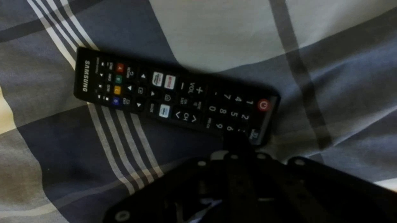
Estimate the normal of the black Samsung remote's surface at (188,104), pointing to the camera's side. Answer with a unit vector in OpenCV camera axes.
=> [-0.14, 0.23, -0.96]
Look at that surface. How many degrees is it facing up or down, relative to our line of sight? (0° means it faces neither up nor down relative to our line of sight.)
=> 12° down
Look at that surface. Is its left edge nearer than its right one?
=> no
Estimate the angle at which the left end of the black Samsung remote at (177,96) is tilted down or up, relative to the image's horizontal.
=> 13° up
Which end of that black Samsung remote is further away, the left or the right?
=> left
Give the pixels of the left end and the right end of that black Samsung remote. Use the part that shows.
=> (73,72) and (274,117)
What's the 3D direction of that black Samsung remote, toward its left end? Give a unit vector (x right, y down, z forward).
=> [-0.97, -0.22, 0.08]
